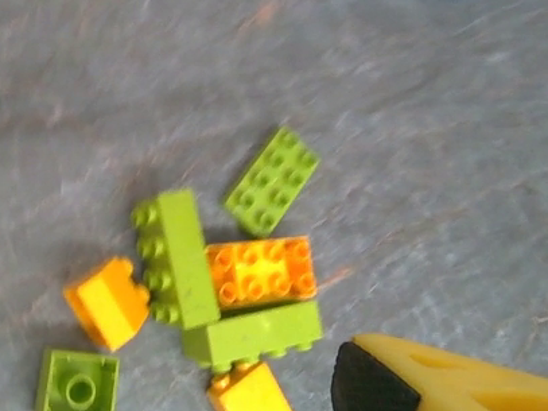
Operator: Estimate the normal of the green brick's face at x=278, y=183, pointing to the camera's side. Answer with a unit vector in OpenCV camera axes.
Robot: [0.55, -0.15, -0.82]
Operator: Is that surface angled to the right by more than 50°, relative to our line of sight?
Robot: no
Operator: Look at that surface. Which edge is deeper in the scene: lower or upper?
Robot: the upper edge
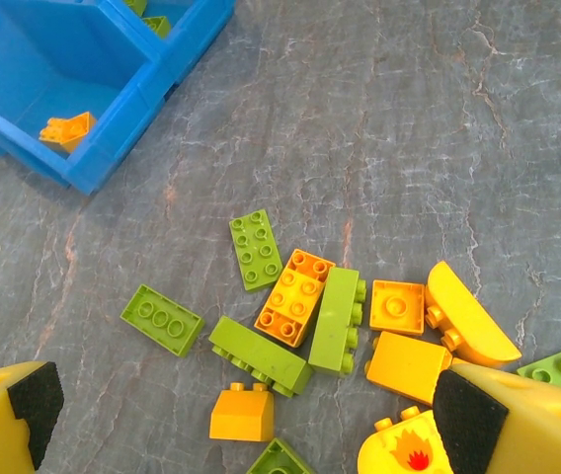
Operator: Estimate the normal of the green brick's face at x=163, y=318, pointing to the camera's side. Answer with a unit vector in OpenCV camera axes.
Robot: [-0.21, -0.43, -0.88]
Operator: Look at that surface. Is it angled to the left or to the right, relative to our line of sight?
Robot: to the left
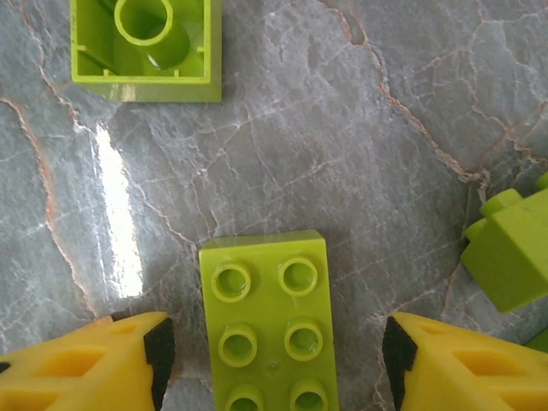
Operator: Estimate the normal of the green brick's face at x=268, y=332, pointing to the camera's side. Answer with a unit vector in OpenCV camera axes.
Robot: [0.03, 0.09, -1.00]
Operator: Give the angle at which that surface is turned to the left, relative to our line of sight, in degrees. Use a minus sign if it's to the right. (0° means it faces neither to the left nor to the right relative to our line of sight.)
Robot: -1
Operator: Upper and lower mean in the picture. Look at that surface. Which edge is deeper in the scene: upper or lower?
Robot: the lower edge
